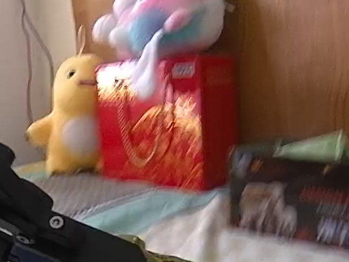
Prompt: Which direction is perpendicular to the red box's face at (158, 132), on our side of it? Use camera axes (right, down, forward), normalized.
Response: x=-0.59, y=0.11, z=-0.80

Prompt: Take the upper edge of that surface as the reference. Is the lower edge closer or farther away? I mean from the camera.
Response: Farther away.

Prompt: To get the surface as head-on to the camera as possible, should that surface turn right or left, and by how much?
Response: Turn it 38° right.

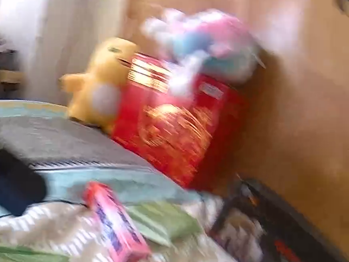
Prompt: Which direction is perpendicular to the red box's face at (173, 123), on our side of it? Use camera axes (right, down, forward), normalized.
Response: x=-0.49, y=-0.14, z=-0.86

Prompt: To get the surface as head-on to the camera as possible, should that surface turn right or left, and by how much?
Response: Turn it 30° right.

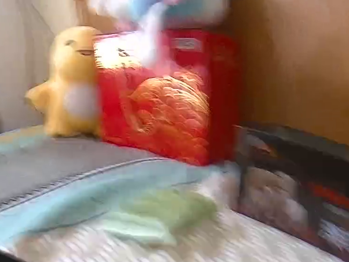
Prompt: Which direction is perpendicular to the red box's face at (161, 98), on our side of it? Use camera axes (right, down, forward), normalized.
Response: x=-0.59, y=0.10, z=-0.80

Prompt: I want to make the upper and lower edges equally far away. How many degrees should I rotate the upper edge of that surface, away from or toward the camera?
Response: Turn it 3° away from the camera.

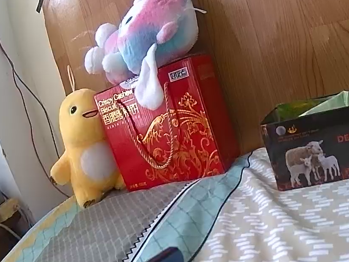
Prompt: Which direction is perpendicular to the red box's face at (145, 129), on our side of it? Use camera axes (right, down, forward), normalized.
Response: x=-0.40, y=0.27, z=-0.87

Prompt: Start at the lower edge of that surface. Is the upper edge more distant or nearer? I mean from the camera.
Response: Nearer.

